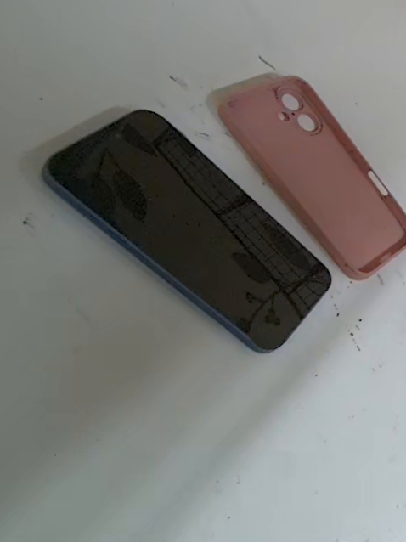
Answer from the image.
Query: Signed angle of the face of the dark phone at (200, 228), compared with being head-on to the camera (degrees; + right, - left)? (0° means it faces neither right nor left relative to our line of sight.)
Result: 22
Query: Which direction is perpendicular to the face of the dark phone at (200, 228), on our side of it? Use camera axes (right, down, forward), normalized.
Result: x=0.33, y=-0.37, z=-0.87
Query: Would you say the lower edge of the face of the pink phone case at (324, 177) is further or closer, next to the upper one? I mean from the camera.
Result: Closer
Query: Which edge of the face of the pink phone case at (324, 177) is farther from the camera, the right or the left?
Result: Right
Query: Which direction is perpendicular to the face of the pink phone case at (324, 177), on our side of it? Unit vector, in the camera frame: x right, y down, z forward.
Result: x=0.35, y=-0.40, z=-0.85
